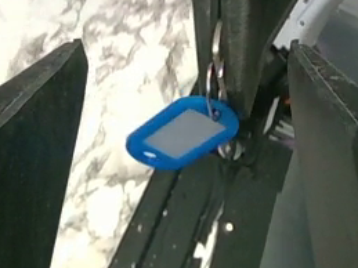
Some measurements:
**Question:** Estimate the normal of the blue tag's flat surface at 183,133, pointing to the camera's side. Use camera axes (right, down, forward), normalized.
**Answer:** [-0.28, 0.70, -0.65]

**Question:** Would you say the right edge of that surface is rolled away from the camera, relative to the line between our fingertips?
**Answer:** No.

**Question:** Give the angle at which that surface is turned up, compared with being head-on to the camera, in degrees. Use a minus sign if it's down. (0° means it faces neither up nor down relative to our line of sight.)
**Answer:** -47

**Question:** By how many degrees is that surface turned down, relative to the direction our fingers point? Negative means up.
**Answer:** -19

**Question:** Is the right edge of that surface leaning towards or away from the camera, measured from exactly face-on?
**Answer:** Towards the camera.

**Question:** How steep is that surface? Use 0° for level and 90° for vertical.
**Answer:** 81 deg.

